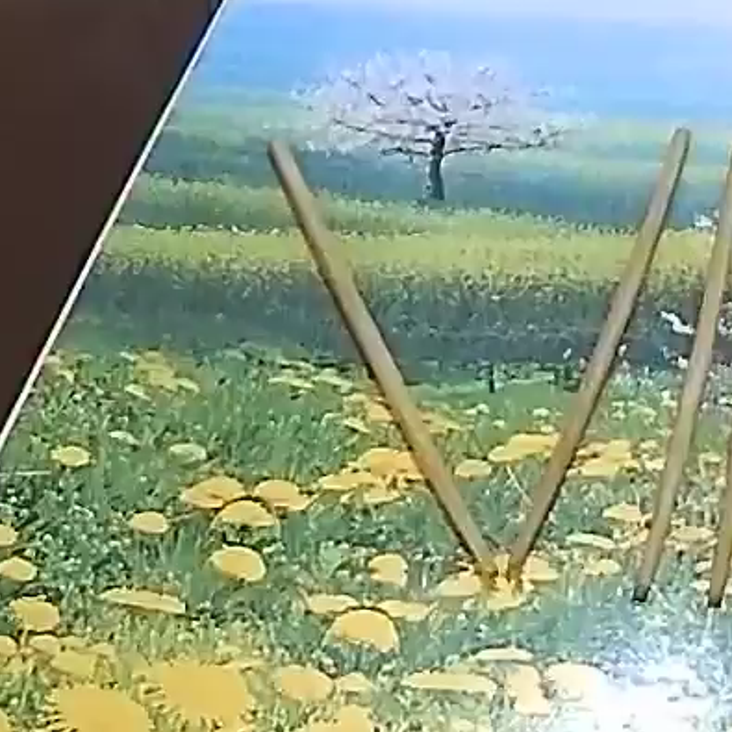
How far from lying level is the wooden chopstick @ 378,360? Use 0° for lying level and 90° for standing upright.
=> 1°
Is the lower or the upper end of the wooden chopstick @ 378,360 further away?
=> the upper end
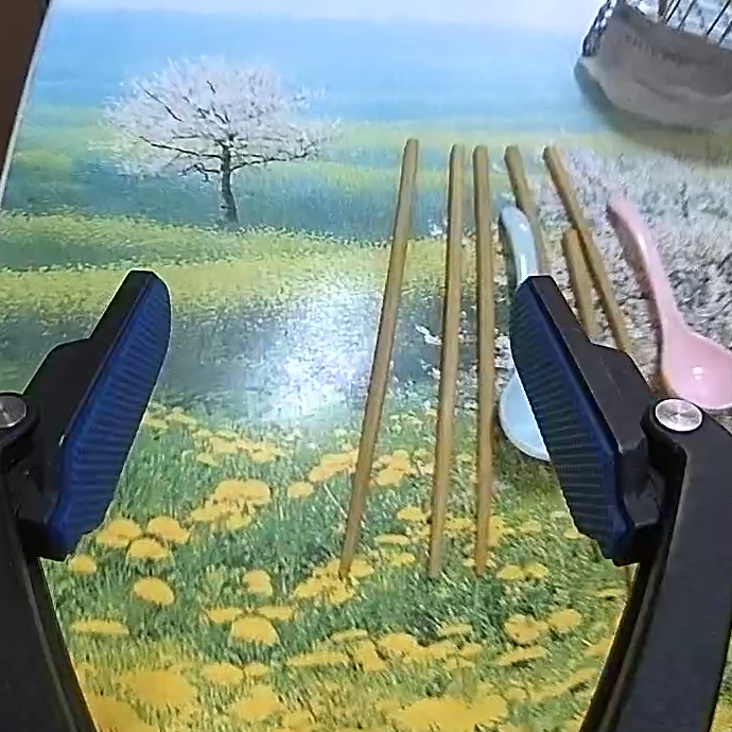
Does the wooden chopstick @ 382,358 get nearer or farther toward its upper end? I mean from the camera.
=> farther
